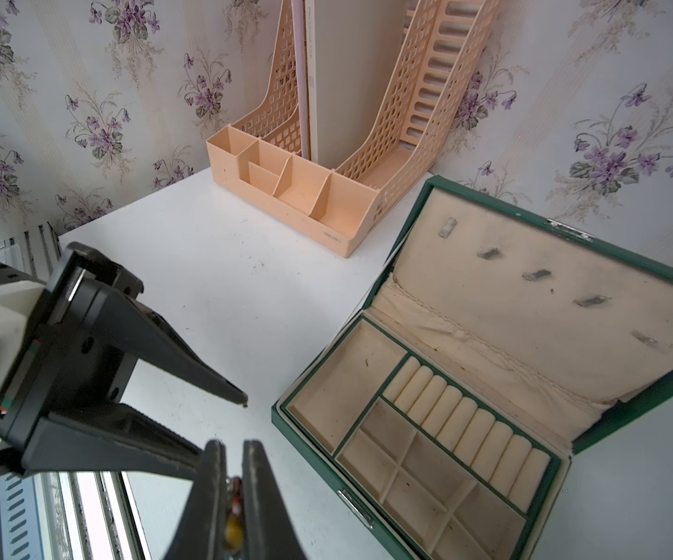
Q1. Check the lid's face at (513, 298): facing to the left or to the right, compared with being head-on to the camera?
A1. Left.

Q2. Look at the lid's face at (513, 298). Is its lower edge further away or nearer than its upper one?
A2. Further away.

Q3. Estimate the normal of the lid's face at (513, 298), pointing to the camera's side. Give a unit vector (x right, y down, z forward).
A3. [-0.50, 0.35, -0.79]

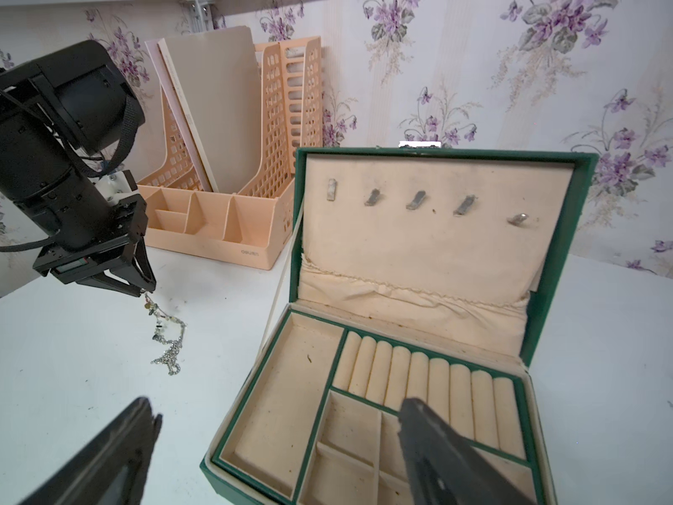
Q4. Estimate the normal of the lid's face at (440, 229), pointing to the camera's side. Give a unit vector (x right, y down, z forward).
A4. [-0.25, 0.25, -0.93]

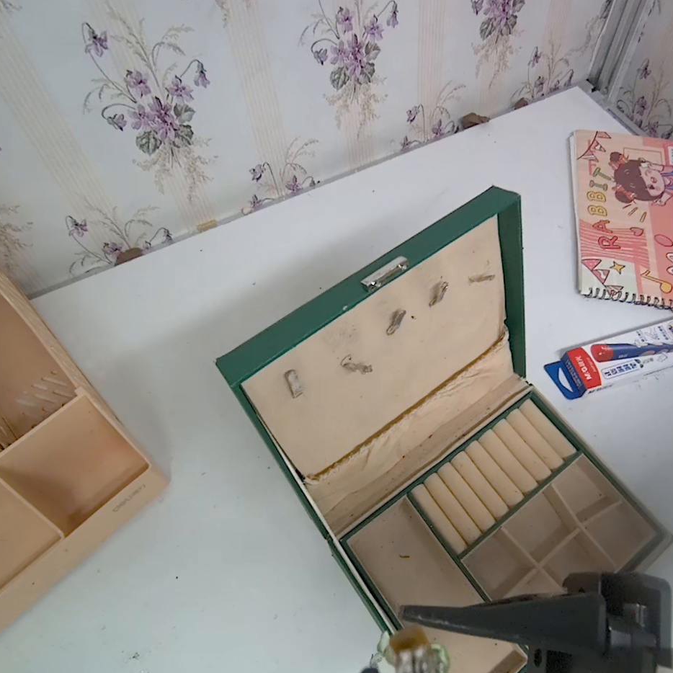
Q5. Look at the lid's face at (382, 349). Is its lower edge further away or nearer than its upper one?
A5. Further away.

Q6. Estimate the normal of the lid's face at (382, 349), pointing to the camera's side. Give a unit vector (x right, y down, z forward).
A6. [0.49, 0.41, -0.77]

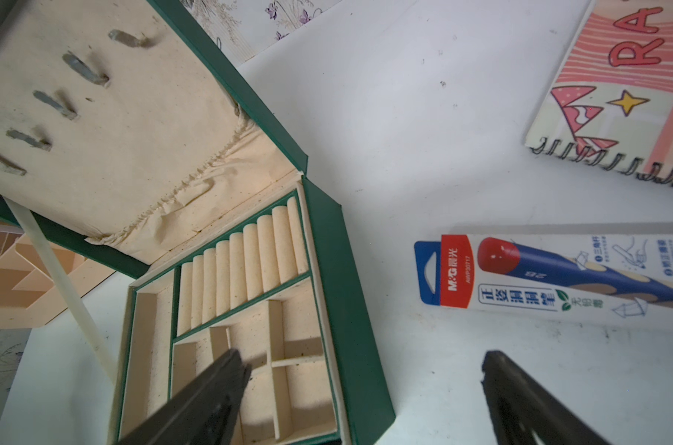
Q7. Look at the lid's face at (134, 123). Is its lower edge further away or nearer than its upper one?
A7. Further away.

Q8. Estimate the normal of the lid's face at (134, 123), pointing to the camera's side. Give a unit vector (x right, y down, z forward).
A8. [0.03, 0.70, -0.72]

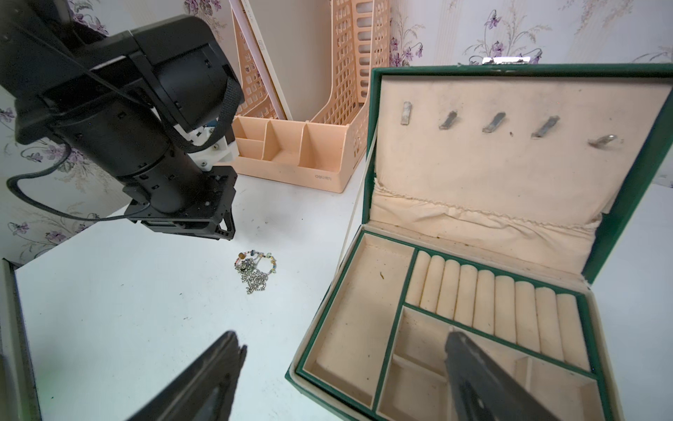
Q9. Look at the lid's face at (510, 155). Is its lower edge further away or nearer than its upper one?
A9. Further away.

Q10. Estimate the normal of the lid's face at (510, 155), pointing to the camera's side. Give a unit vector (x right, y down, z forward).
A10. [-0.45, 0.37, -0.81]

